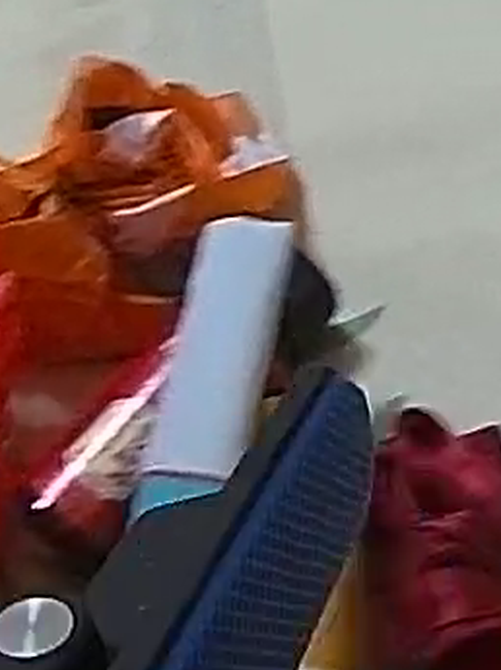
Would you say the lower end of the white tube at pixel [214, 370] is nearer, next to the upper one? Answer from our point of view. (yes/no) yes
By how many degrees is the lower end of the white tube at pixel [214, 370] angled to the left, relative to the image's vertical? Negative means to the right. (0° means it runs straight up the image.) 16
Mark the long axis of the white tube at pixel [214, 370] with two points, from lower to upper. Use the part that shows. [171, 526] and [262, 215]
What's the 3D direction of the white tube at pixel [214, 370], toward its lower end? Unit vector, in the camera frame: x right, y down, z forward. [-0.29, 0.90, -0.33]
